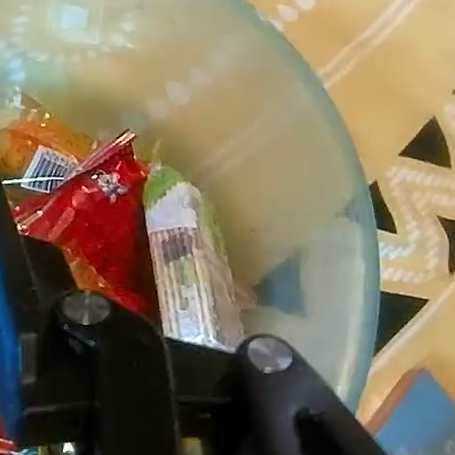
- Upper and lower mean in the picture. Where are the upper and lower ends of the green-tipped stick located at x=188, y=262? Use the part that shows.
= x=160, y=167 and x=211, y=356
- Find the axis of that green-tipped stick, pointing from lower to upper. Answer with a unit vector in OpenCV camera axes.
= x=-0.31, y=-0.77, z=0.56
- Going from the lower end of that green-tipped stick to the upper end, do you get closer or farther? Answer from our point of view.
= farther
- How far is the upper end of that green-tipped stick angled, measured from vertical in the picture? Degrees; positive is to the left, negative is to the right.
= 15
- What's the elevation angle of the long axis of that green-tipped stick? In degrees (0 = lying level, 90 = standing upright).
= 17 degrees
